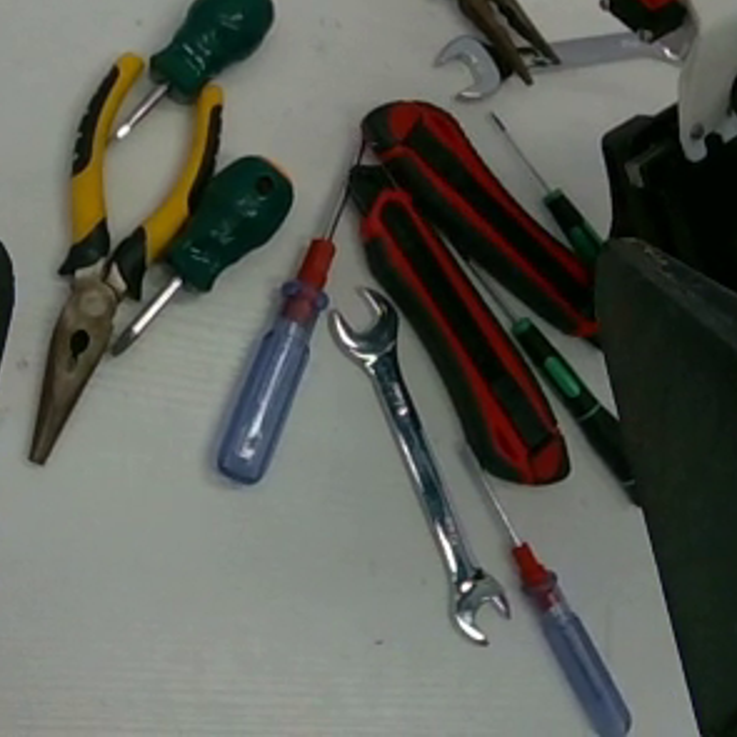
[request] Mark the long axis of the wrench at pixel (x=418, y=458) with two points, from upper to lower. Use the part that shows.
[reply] (x=352, y=292) and (x=492, y=640)
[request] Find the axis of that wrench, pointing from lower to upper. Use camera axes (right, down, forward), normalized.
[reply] x=-0.37, y=-0.93, z=-0.04
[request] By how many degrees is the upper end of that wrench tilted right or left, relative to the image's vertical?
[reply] left by 22°
